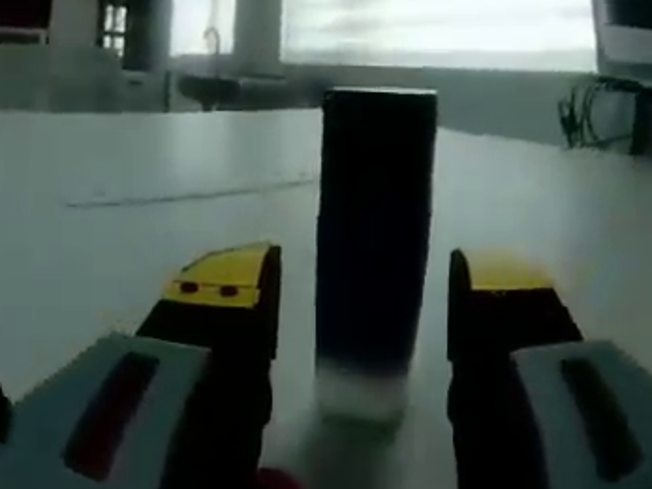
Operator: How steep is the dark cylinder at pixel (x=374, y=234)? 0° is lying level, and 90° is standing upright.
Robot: 87 degrees.
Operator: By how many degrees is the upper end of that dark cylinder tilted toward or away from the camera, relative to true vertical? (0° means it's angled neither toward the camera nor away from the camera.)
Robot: Away from the camera by 3 degrees.
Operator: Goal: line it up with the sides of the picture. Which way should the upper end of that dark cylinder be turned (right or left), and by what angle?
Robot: Turn it left by 4 degrees.
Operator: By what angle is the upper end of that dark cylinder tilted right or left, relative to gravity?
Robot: 0 degrees.
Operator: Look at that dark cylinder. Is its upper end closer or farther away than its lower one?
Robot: Closer.
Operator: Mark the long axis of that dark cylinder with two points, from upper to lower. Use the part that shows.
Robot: (x=382, y=89) and (x=362, y=376)
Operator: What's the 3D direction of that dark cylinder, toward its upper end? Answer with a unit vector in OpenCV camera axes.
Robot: [0.04, -0.92, -0.38]
